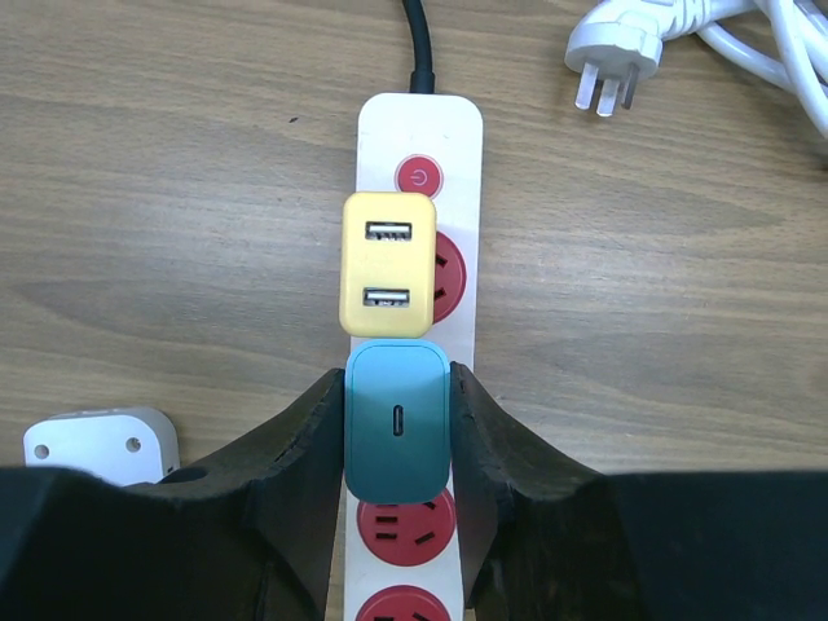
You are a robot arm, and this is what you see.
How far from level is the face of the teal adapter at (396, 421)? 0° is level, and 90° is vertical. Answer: 4°
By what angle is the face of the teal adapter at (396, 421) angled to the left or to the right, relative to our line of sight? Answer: 0°
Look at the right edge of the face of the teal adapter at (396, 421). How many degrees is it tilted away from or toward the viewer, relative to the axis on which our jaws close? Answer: 2° away
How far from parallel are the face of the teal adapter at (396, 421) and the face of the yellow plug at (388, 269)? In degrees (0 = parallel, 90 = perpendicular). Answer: 2°
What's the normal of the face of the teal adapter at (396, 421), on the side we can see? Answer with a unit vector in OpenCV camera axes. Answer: (0.03, -0.02, -1.00)
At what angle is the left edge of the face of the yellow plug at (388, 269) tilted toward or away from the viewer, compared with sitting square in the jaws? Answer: 1° toward
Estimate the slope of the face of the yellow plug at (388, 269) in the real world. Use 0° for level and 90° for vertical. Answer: 1°
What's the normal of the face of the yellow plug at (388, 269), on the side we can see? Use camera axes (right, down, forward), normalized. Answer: (0.01, 0.02, -1.00)
